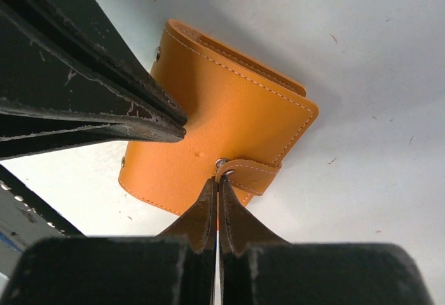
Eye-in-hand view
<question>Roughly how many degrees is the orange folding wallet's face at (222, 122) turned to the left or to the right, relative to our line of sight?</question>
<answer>10° left</answer>
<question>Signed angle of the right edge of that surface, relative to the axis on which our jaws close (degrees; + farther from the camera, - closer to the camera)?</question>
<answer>-9</answer>
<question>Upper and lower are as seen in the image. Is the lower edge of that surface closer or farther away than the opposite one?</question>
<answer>farther away</answer>
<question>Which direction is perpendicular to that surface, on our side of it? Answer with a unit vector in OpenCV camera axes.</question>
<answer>(-0.15, 0.56, -0.81)</answer>
